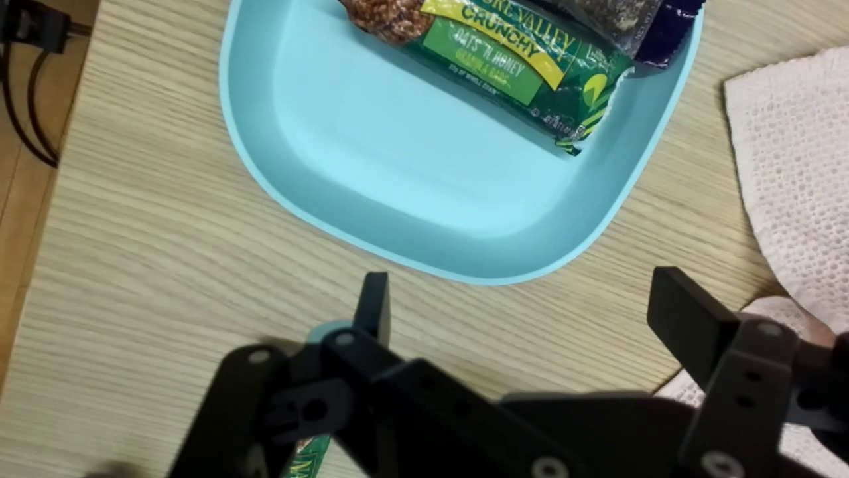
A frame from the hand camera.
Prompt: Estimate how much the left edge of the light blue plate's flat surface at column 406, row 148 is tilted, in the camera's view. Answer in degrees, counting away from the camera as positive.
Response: -4

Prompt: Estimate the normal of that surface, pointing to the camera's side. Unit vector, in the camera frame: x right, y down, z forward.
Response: [0.11, 0.24, -0.97]

